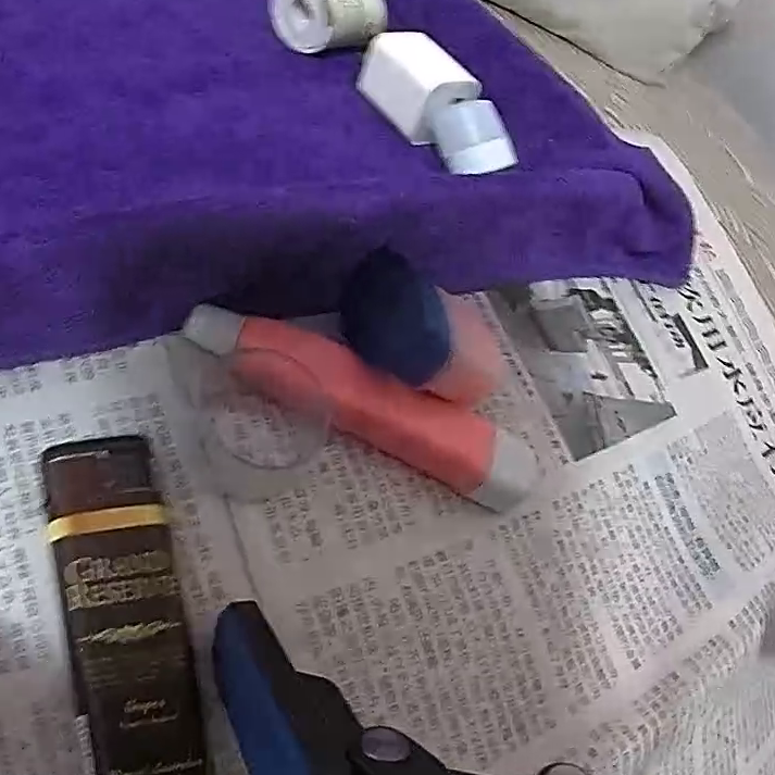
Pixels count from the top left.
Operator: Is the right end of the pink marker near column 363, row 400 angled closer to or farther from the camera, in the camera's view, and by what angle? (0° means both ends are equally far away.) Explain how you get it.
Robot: Ends: right column 531, row 493; left column 188, row 317
Axis, left to right (right, down, forward): (0.88, 0.43, 0.18)
Result: 10° farther
